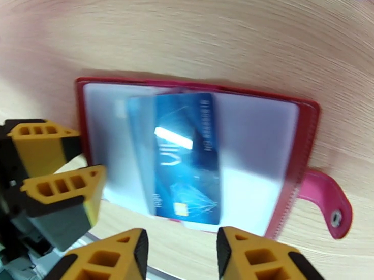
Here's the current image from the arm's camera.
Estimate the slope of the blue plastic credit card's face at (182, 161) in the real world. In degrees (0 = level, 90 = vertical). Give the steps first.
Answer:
Normal (right, down, forward): (-0.26, 0.35, -0.90)
Up: (-0.31, 0.37, -0.88)
Result: 3°
